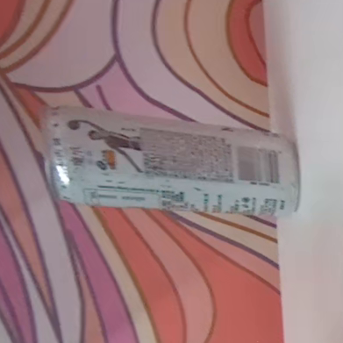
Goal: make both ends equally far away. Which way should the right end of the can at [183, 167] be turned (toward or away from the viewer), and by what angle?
Turn it toward the viewer by 2°.

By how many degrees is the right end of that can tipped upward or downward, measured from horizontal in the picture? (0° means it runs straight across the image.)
Downward by 7°.

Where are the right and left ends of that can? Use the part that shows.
[297, 181] and [46, 151]

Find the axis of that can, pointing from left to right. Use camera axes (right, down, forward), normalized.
[1.00, 0.03, 0.02]

